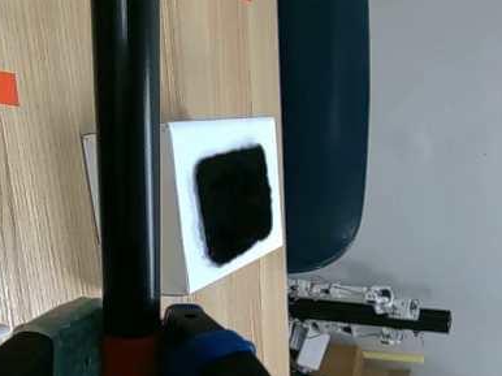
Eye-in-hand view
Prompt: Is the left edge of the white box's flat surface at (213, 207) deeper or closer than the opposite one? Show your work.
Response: Normal (right, down, forward): [0.82, -0.04, -0.56]
Result: closer

